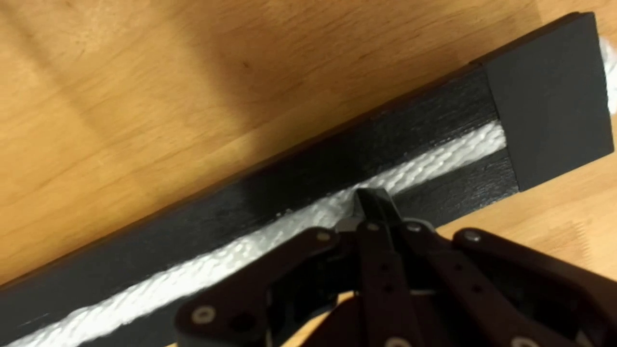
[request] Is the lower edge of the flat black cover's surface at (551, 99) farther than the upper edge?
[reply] Yep
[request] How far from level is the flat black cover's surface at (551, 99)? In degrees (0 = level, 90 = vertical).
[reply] 2 degrees
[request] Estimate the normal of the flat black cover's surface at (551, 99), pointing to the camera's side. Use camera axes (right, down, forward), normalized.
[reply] [0.07, 0.36, -0.93]
